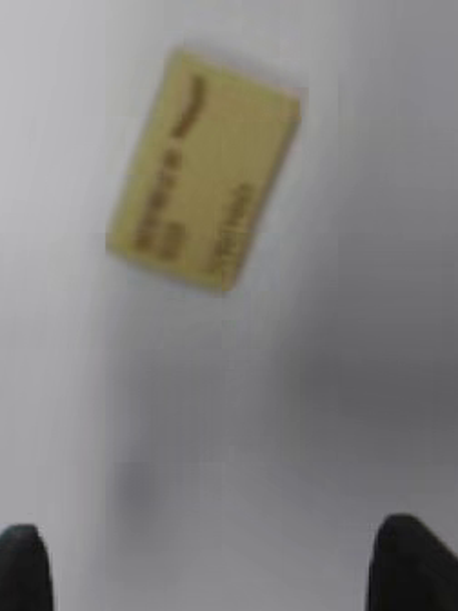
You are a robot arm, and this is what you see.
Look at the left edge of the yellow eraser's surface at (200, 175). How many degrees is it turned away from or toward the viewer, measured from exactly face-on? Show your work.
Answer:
Normal (right, down, forward): (0.03, 0.28, -0.96)
Result: 0 degrees
